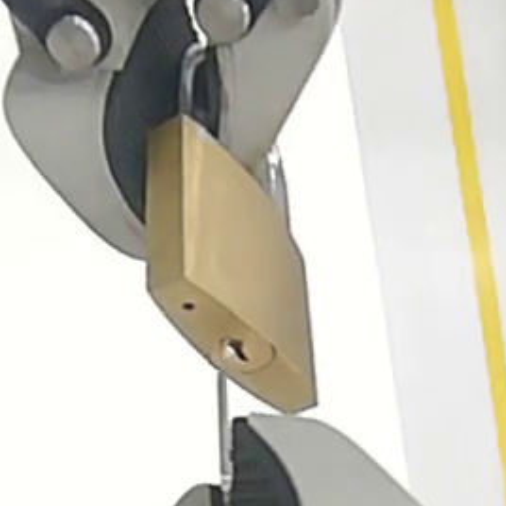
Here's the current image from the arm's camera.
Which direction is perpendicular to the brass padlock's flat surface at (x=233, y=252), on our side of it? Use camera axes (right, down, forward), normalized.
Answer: (0.80, -0.31, -0.51)
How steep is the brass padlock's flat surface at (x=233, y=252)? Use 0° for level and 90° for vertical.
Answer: 12 degrees
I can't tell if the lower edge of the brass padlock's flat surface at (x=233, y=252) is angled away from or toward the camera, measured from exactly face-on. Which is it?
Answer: toward the camera
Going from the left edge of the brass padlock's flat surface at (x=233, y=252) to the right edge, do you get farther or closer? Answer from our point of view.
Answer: farther
